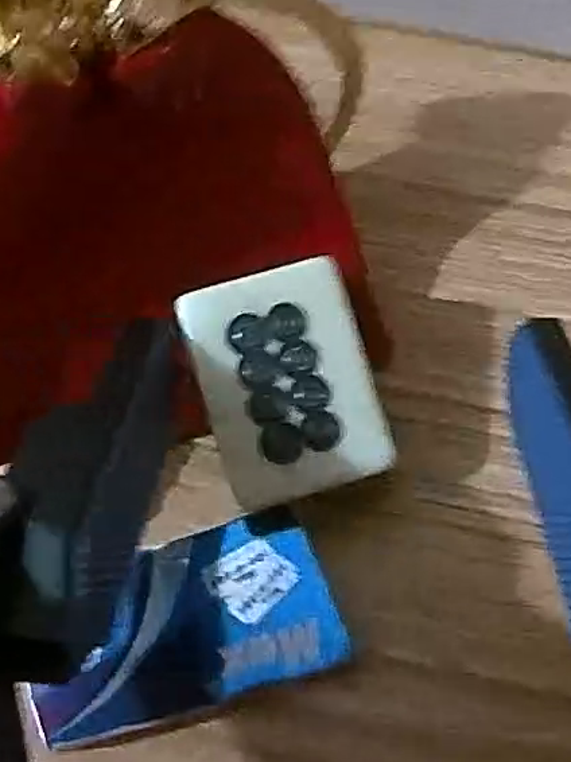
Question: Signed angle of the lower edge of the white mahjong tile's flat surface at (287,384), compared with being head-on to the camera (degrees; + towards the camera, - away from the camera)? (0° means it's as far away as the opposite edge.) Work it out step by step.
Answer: Normal (right, down, forward): [0.03, 0.06, -1.00]
Result: -4

